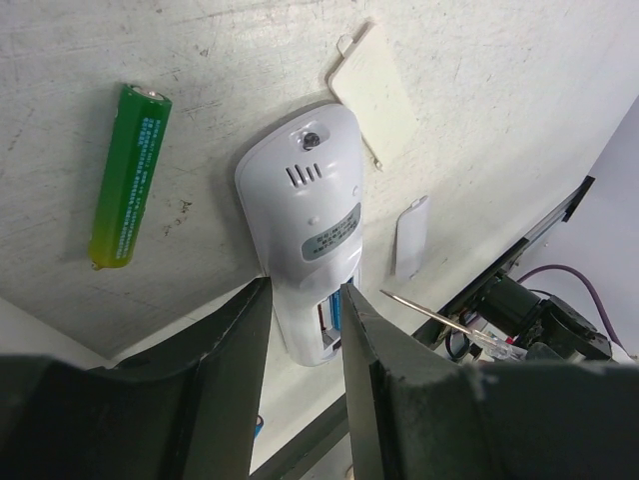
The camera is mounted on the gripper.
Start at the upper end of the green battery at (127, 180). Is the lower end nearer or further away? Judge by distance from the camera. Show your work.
Ends: lower (105, 271); upper (150, 89)
Axis, upper to lower (right, down, forward): x=-0.40, y=0.84, z=0.36
Result: further away
